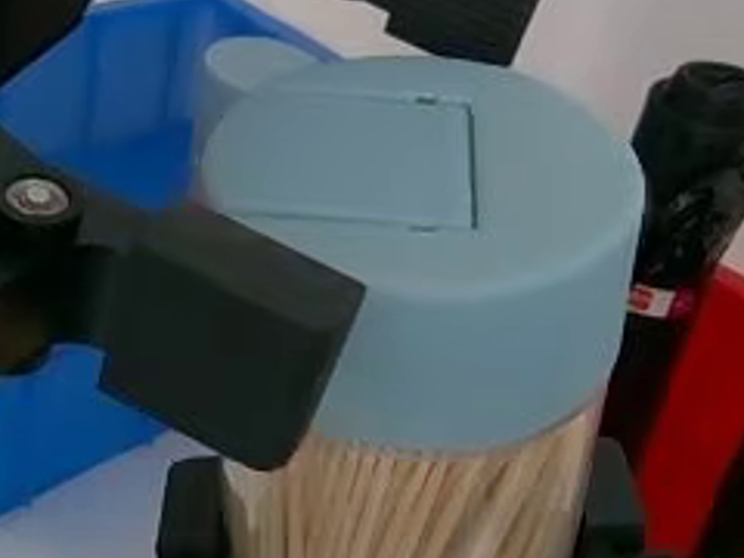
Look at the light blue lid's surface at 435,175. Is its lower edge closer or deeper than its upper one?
Closer.
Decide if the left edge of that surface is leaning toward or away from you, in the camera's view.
Toward.
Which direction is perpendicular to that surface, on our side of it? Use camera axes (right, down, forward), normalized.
x=0.08, y=-0.72, z=-0.69
